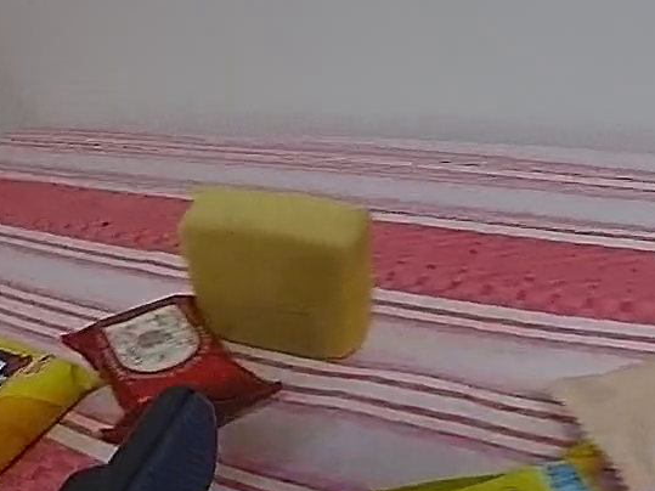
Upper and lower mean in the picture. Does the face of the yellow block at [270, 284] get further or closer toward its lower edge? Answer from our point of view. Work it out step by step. Normal (right, down, forward): (-0.36, 0.46, -0.81)
Result: Further
